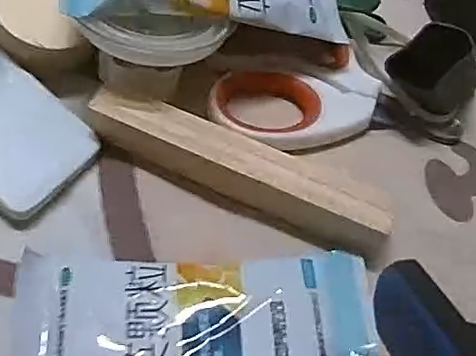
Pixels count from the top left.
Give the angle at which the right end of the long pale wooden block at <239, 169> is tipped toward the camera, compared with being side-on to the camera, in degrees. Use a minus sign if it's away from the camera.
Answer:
7
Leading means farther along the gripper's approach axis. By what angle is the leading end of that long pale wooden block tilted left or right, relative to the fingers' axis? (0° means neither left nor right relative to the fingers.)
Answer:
65° left.
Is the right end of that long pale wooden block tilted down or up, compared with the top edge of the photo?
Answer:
Down.
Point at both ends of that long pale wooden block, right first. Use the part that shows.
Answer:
<390, 232> and <88, 105>
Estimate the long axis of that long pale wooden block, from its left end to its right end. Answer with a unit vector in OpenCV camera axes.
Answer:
(0.91, 0.39, -0.11)
